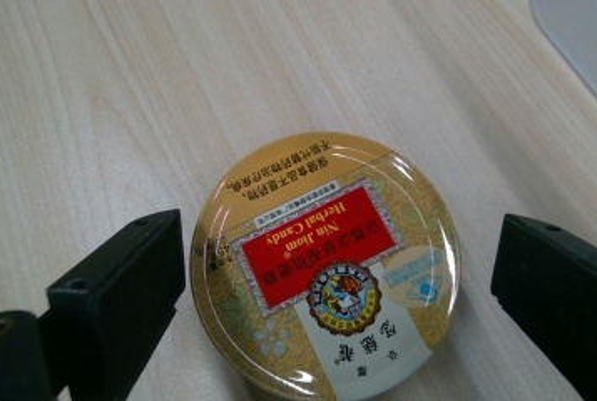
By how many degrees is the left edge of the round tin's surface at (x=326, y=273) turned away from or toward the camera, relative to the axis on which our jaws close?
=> 2° away from the camera
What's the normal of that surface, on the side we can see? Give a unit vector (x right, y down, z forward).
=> [-0.04, -0.26, -0.96]
